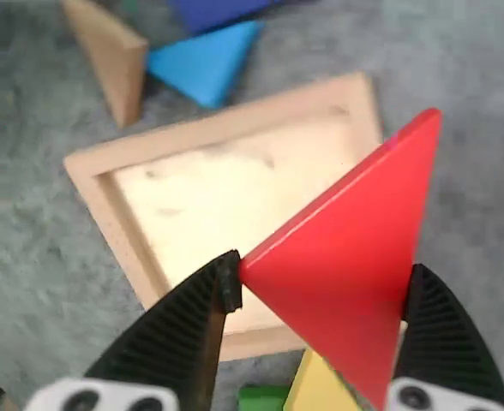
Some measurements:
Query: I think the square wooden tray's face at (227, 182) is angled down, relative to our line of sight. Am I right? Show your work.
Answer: Normal (right, down, forward): x=-0.06, y=0.46, z=-0.89
Result: yes
